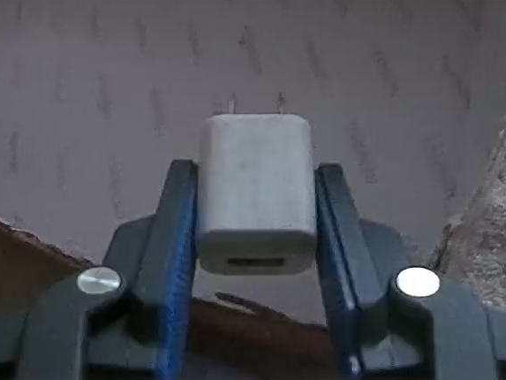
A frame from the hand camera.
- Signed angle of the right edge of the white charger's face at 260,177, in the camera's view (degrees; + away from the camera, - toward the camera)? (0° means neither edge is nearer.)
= -2
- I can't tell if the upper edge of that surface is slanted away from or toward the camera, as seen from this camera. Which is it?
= away from the camera
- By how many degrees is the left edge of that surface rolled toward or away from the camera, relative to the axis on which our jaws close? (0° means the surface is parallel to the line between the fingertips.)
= 3 degrees away from the camera
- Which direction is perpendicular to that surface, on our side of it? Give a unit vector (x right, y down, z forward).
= x=-0.04, y=-0.50, z=-0.87
